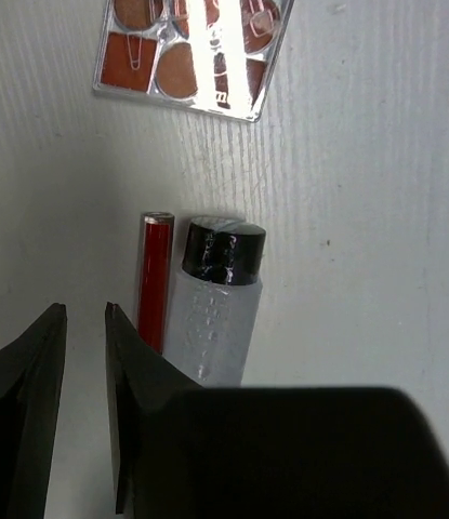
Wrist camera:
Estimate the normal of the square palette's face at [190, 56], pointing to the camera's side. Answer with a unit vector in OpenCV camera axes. (0.19, 0.26, -0.95)
